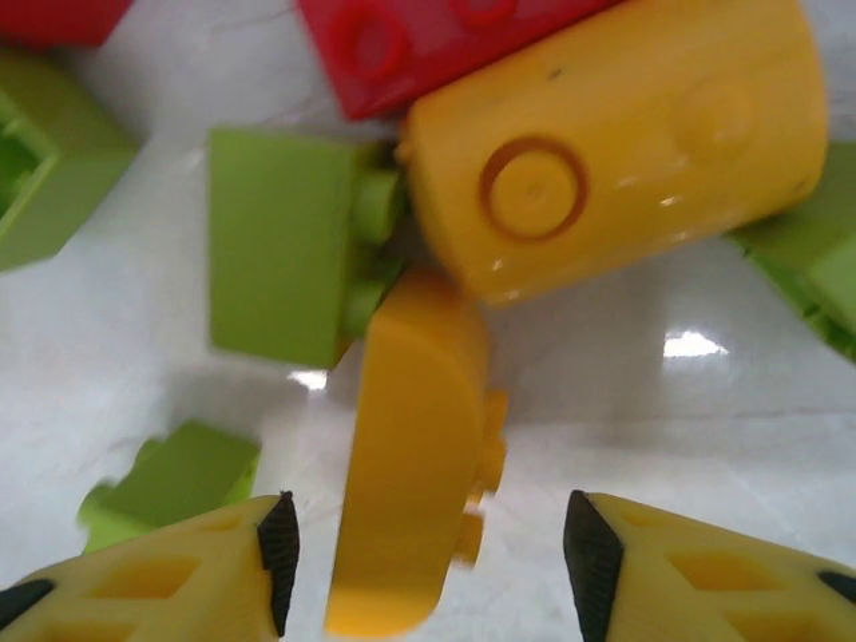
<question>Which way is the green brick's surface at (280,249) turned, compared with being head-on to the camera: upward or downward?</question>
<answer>down</answer>
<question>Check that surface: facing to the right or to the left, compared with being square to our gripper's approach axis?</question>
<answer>left</answer>
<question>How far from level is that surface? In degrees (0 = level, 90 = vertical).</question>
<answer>1 degree</answer>
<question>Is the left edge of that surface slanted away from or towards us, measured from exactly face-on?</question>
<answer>away</answer>
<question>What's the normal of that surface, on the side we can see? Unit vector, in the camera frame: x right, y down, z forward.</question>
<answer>[-0.16, 0.37, -0.92]</answer>
